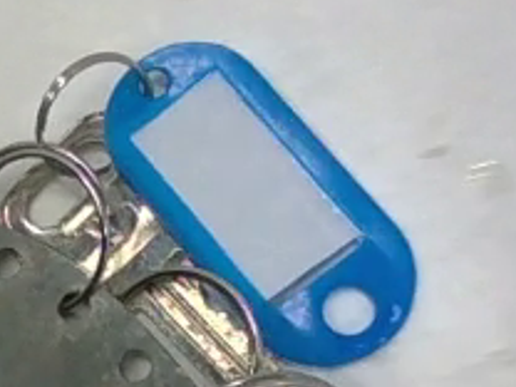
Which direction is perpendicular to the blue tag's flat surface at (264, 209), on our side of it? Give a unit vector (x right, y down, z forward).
x=-0.06, y=-0.23, z=-0.97
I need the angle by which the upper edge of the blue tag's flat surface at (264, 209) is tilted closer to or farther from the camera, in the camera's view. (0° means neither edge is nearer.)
farther by 13 degrees
